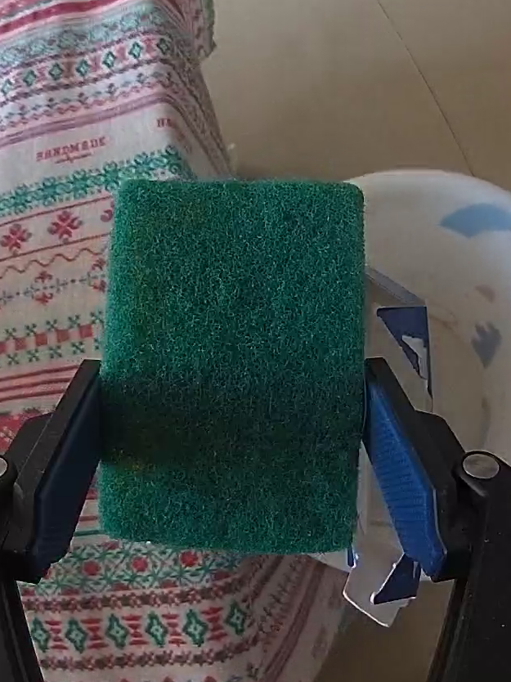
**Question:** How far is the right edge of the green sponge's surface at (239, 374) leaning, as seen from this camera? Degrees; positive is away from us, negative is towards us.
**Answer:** -5

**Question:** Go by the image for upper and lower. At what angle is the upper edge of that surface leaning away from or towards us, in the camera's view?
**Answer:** towards by 4 degrees

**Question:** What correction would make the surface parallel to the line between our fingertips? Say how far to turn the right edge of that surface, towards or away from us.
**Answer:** turn it away from us by 5 degrees

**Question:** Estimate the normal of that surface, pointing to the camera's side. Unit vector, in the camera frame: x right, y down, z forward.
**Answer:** (-0.05, 0.00, -1.00)

